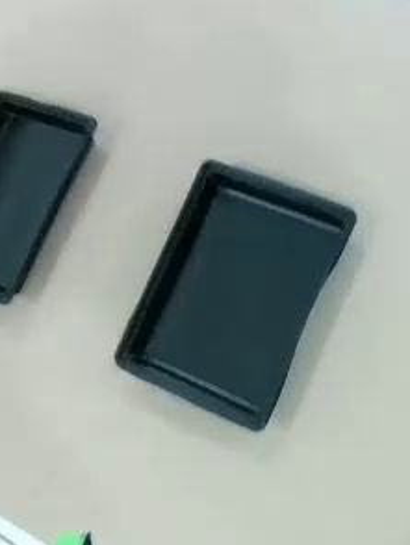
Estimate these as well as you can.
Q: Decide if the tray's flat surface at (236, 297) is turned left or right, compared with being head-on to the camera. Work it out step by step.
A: Normal (right, down, forward): x=-0.32, y=-0.21, z=-0.93
Result: Left
